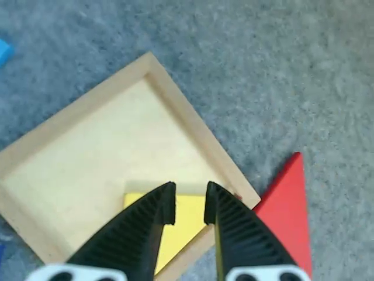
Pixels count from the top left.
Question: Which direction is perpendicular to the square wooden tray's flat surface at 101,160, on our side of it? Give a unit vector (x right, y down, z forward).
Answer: (0.23, -0.05, -0.97)

